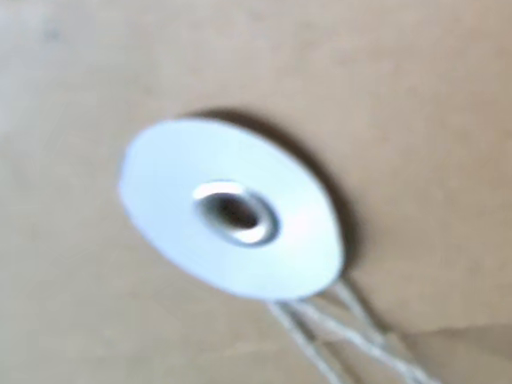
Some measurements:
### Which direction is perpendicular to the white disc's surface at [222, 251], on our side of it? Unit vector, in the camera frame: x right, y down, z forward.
x=-0.49, y=0.61, z=-0.62

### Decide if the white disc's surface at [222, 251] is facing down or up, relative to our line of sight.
down

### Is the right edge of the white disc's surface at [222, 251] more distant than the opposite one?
no

